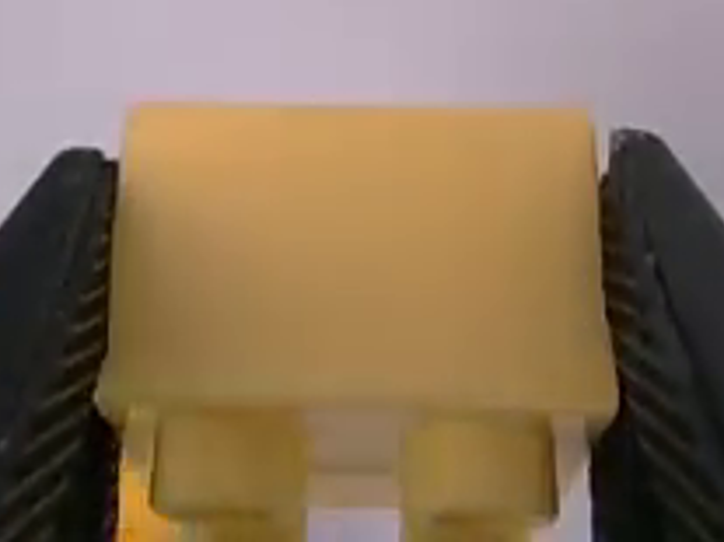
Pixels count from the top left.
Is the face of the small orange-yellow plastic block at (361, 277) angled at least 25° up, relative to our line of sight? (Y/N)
N
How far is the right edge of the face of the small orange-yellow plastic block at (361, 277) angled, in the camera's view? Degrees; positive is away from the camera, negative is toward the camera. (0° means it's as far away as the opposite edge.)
-3
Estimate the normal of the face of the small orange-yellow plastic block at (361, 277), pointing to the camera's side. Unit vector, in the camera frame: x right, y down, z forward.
(-0.05, -0.28, -0.96)
